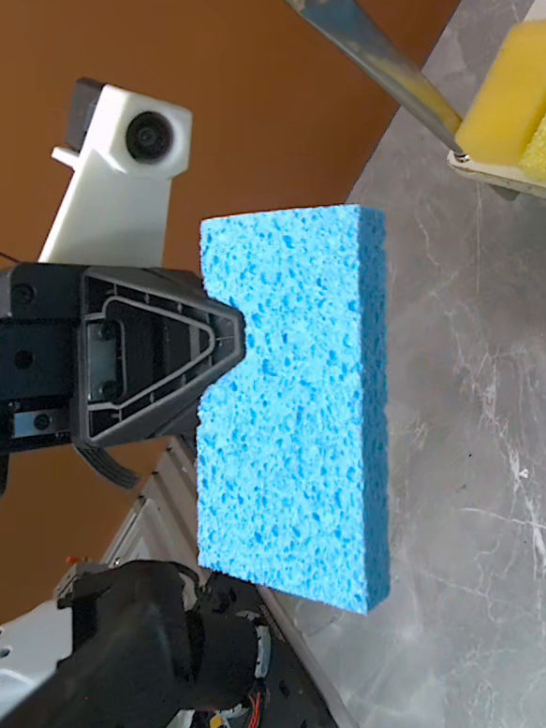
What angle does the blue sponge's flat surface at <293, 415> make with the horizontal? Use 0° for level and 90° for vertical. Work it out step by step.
Normal (right, down, forward): [-0.71, 0.10, -0.70]
Up: [-0.78, -0.37, -0.51]
Result: 30°
